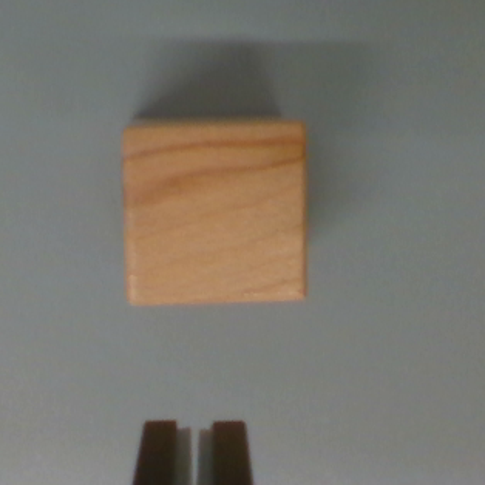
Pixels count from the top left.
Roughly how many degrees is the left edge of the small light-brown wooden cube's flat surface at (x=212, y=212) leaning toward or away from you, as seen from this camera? 2 degrees toward me
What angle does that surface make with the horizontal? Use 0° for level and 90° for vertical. 1 degree
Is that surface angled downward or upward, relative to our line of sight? Downward
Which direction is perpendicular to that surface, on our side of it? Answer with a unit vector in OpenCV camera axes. x=0.07, y=0.17, z=-0.98
